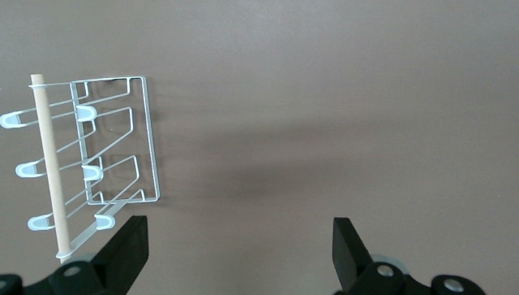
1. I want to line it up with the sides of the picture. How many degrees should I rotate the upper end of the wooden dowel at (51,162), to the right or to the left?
Turn it 9 degrees right.
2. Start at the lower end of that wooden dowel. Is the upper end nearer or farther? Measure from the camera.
Nearer.
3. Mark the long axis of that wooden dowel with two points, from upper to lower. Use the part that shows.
(37,74) and (66,253)
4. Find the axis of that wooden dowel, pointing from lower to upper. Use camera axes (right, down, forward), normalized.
x=-0.06, y=-0.96, z=-0.28
